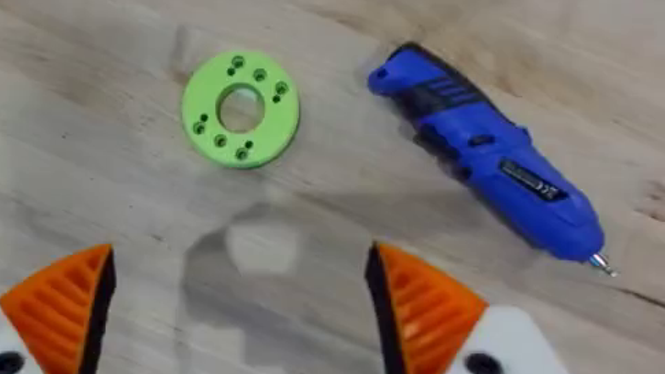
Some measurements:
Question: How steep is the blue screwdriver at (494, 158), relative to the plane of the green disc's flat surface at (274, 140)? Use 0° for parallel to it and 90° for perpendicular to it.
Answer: 3 deg

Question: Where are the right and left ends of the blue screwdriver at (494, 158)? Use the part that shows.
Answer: (613, 276) and (389, 54)

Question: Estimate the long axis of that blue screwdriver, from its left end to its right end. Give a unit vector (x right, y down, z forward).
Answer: [0.69, 0.72, 0.02]

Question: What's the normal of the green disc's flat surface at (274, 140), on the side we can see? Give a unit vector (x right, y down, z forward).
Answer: [0.12, -0.03, -0.99]

